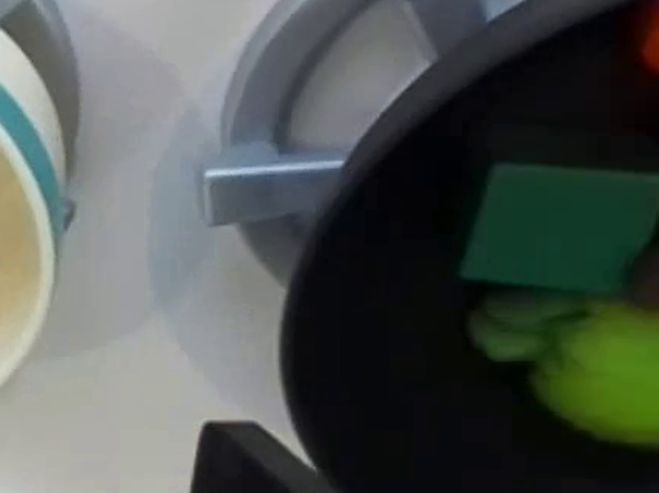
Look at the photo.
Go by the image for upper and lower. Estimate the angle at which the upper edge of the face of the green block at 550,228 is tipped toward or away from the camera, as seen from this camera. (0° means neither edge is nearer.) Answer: Toward the camera by 32 degrees
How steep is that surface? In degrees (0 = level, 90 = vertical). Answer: 2 degrees
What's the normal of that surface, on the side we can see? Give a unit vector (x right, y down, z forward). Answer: x=0.04, y=0.53, z=-0.85
